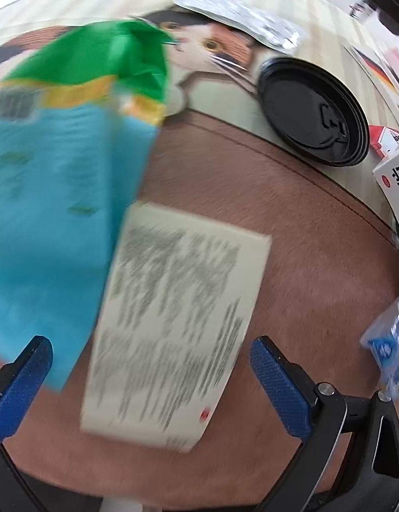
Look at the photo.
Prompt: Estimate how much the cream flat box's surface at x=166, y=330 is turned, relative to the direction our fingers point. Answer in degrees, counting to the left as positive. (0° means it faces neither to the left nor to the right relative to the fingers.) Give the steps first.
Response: Normal (right, down, forward): x=0.15, y=-0.04, z=-0.99
Fingers: x=-0.21, y=-0.22, z=0.95
Result: 4

